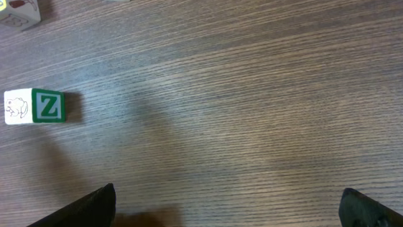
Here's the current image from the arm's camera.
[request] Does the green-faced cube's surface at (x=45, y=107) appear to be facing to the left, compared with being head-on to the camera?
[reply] No.
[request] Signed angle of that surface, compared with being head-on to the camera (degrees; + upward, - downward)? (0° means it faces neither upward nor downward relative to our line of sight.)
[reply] 5
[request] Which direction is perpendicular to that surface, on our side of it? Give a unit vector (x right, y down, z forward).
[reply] [0.93, -0.06, -0.36]
